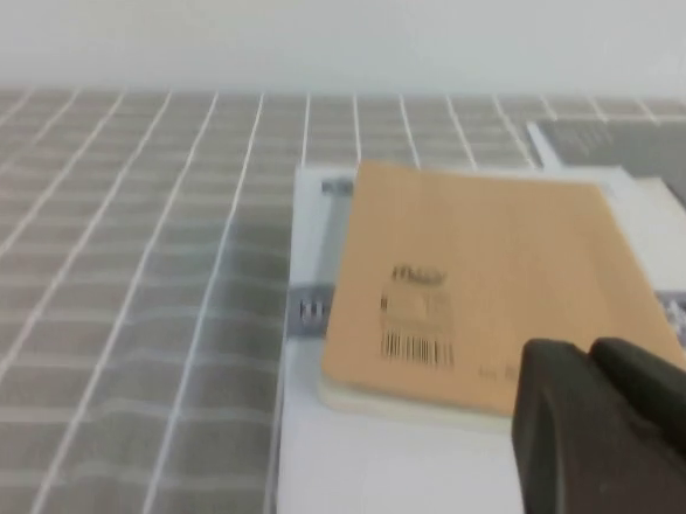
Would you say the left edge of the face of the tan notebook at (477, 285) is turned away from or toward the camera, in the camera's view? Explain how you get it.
Normal (right, down, forward): (0.09, -0.85, -0.51)
Result: Toward.

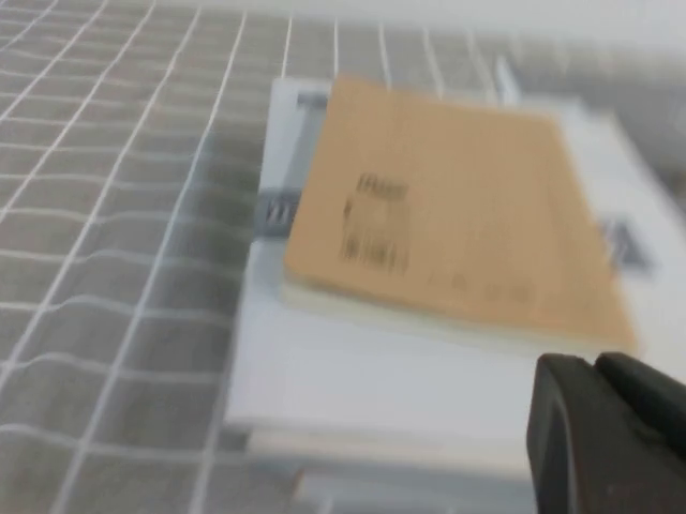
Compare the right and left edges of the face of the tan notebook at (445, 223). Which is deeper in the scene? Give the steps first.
Normal (right, down, forward): (0.18, -0.78, -0.60)
Result: Right.

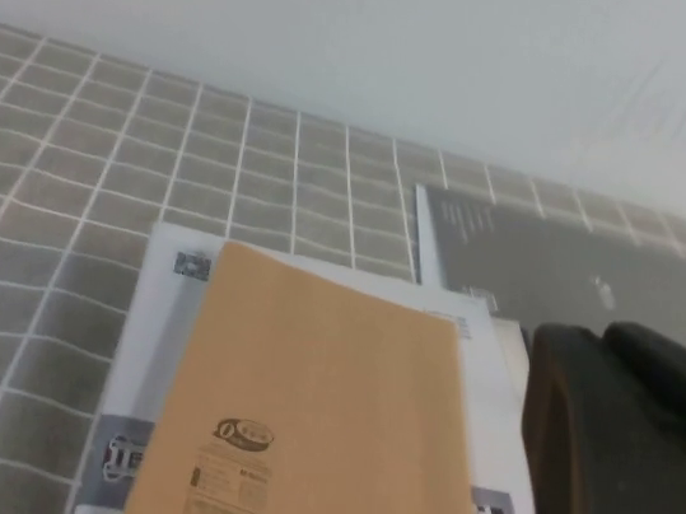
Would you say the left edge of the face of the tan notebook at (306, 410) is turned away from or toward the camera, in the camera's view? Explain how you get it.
Normal (right, down, forward): (0.37, -0.75, -0.55)
Result: Toward.

